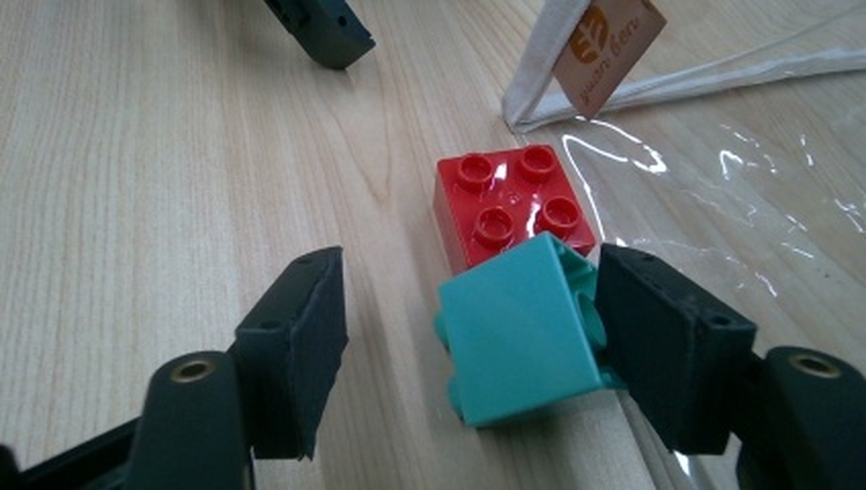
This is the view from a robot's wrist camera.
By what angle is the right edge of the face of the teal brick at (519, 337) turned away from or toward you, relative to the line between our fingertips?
toward by 40 deg

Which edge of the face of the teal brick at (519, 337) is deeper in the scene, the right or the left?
left

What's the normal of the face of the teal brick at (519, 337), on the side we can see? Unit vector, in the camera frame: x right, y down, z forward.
x=-0.64, y=-0.21, z=-0.74

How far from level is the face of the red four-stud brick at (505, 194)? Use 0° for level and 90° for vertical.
3 deg

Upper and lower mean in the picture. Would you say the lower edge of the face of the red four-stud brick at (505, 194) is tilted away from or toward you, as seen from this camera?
toward

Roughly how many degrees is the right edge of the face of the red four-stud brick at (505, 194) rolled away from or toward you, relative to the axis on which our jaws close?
0 deg

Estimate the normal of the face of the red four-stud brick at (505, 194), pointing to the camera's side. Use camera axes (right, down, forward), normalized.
x=0.00, y=-0.47, z=-0.88

